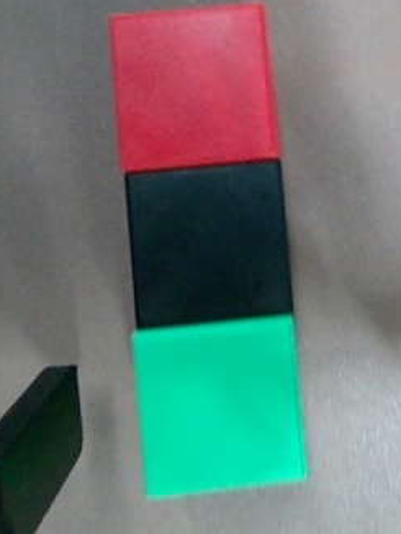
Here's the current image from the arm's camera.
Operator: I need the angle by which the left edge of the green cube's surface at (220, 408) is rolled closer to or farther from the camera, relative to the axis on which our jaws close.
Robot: 3 deg closer
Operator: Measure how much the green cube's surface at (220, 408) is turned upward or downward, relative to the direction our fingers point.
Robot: 9 deg up
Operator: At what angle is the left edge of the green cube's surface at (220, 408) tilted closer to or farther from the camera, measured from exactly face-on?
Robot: 4 deg farther
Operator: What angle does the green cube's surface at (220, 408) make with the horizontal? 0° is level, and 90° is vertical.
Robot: 1 deg
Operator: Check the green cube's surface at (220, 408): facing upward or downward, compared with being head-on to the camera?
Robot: down
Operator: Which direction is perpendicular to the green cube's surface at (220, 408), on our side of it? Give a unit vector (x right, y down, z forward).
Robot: [-0.10, 0.15, -0.98]
